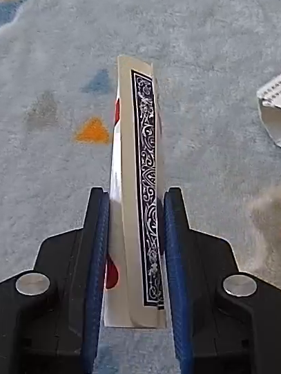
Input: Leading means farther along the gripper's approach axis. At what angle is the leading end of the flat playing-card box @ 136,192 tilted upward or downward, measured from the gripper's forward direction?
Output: 38° upward.
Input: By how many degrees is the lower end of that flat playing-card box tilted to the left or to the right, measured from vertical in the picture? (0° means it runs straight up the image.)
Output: 0°.
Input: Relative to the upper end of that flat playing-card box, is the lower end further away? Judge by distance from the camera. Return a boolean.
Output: False
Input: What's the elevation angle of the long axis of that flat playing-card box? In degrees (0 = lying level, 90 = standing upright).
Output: 1°.
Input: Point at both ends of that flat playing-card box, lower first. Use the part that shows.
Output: 135,328 and 137,55
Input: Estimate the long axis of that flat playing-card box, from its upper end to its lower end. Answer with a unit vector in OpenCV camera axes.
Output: (0.00, 0.90, -0.44)
